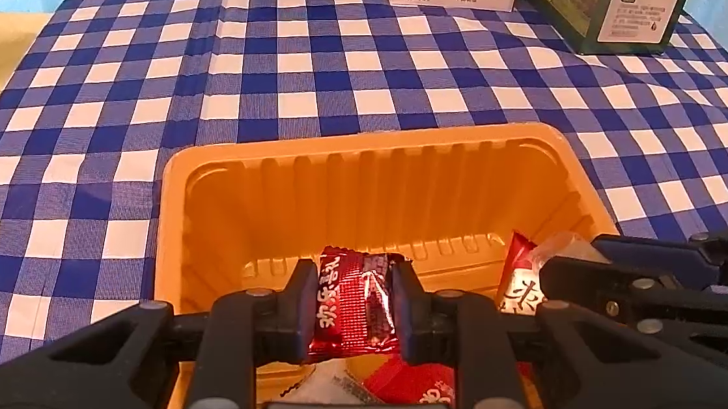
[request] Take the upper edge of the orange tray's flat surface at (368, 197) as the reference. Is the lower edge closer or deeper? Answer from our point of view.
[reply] Deeper
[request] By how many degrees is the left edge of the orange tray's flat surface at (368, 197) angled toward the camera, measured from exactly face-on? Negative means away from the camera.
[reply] 15
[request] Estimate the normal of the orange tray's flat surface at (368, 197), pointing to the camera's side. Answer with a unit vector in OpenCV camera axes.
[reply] (0.20, 0.59, -0.78)
